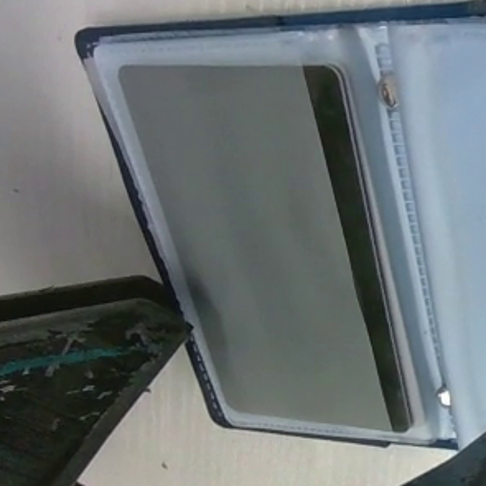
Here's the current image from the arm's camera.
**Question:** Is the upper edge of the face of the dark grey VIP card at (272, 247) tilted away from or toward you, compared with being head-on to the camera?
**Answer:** Toward.

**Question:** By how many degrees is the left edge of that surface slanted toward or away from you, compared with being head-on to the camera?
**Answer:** 45 deg away.

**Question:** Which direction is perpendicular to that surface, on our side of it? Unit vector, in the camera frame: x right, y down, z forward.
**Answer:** x=-0.70, y=0.31, z=-0.65

